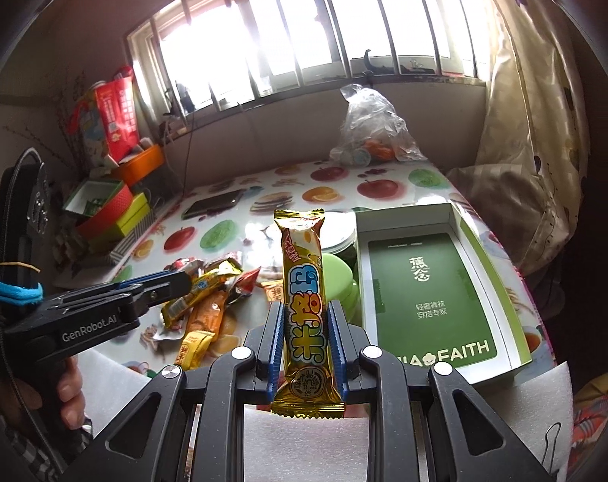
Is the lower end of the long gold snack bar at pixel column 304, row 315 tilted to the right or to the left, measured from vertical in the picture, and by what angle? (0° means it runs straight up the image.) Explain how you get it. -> Ends: lower column 310, row 419; upper column 299, row 209
Result: 3 deg to the right.
